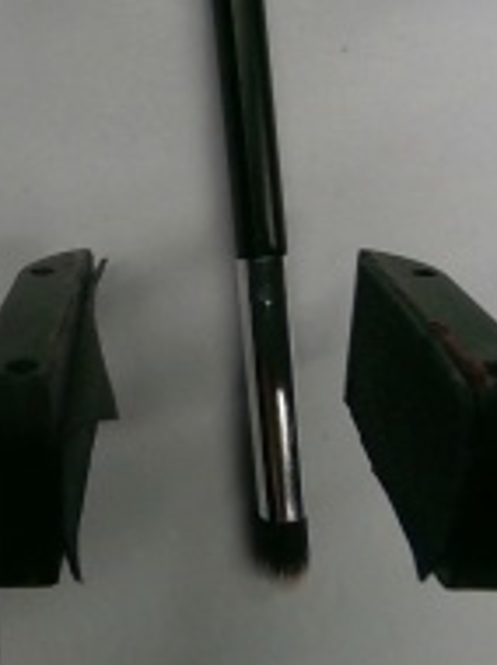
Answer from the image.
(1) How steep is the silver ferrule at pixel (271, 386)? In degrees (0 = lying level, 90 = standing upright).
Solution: 4 degrees.
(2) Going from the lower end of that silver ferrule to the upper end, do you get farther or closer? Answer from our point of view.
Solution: Closer.
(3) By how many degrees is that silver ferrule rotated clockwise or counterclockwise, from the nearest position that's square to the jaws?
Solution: Counterclockwise by 6 degrees.
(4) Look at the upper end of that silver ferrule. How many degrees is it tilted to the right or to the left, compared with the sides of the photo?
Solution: To the left by 5 degrees.
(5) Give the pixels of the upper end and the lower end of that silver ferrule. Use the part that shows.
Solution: (260, 258) and (282, 520)
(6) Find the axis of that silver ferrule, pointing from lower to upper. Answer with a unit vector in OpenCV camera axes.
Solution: (-0.08, -0.99, -0.14)
